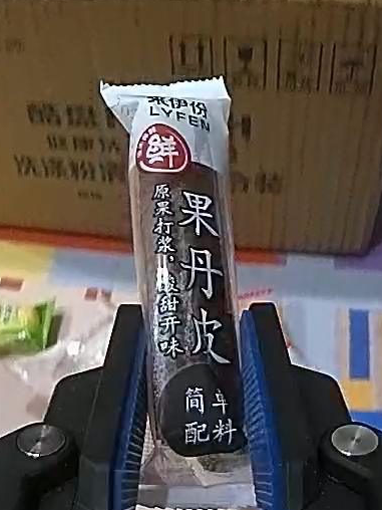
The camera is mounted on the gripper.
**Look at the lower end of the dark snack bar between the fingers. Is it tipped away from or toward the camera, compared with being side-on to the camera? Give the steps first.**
Ends: lower 200,456; upper 175,78
Axis, upper to lower (right, down, forward): x=0.06, y=0.89, z=-0.46
Result: Toward.

